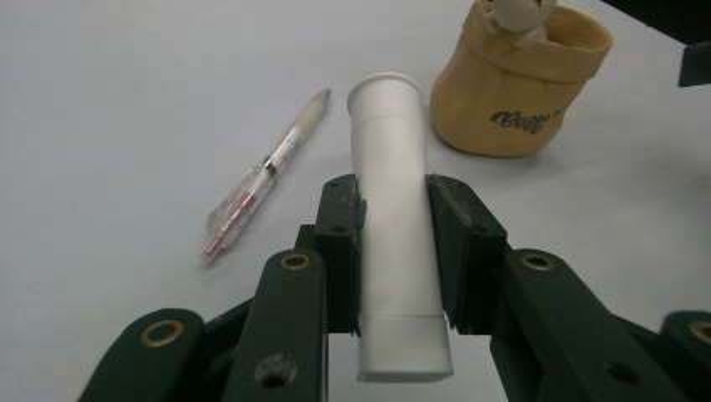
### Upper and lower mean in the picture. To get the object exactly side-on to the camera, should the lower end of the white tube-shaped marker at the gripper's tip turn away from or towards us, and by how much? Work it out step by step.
Ends: lower 403,381; upper 390,73
Axis, upper to lower (right, down, forward): (-0.02, 0.88, -0.48)
Result: turn it away from us by 30°

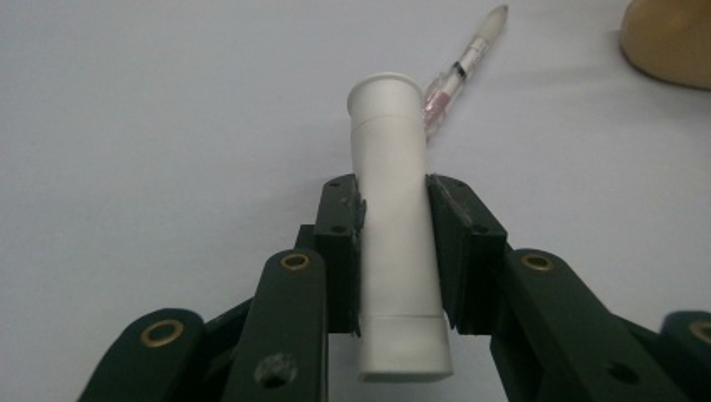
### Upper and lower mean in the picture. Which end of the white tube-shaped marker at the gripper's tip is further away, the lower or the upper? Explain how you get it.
Ends: upper 383,74; lower 405,377
Axis, lower to upper (right, down, forward): (-0.03, -0.93, 0.36)
Result: the upper end

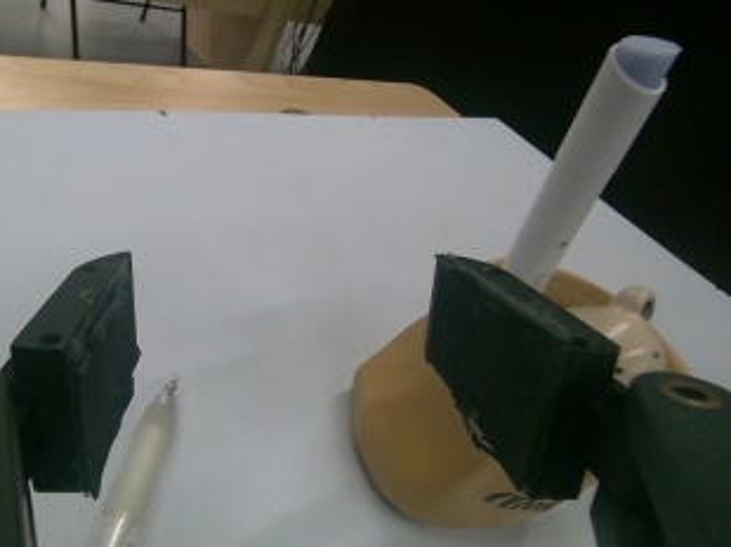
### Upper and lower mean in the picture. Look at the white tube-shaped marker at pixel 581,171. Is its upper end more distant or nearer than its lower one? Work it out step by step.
Ends: upper 659,39; lower 517,280
Axis, lower to upper (right, down, forward): (0.21, -0.74, -0.64)
Result: nearer

